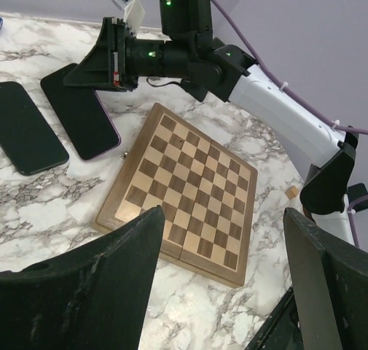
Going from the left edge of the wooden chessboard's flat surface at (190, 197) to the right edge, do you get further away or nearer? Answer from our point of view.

further away

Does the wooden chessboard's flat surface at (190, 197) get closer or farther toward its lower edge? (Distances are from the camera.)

closer

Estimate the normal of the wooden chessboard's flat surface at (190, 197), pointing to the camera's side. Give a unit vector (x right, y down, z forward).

(0.50, -0.43, -0.75)

